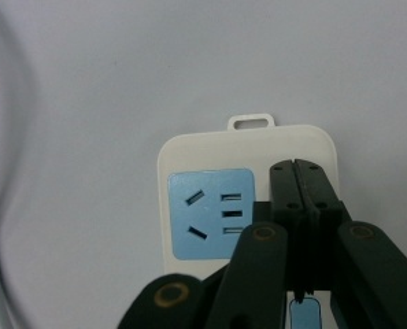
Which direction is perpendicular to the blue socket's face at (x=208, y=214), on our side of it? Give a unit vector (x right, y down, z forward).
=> [-0.33, 0.01, -0.94]
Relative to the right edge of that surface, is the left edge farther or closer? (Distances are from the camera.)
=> farther
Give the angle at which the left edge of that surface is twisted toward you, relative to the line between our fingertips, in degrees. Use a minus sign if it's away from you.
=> -7
